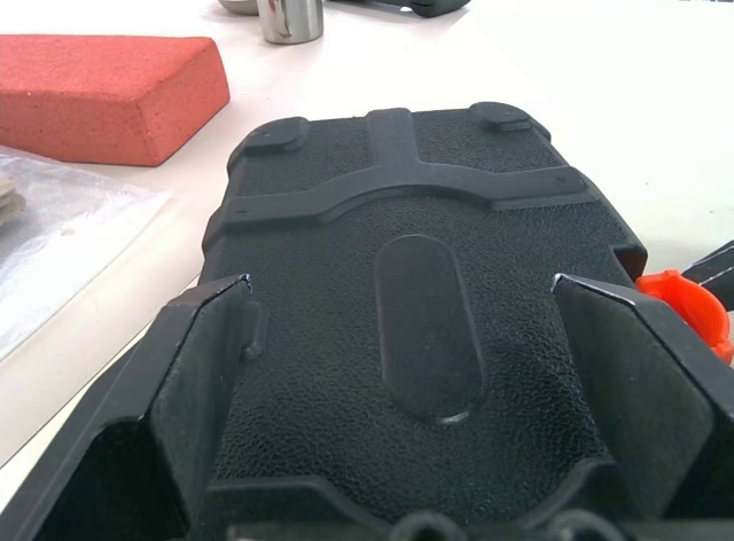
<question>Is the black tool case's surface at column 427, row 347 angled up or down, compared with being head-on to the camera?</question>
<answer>Up.</answer>
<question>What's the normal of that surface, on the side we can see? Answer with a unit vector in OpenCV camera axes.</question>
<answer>x=-0.08, y=-0.72, z=-0.69</answer>
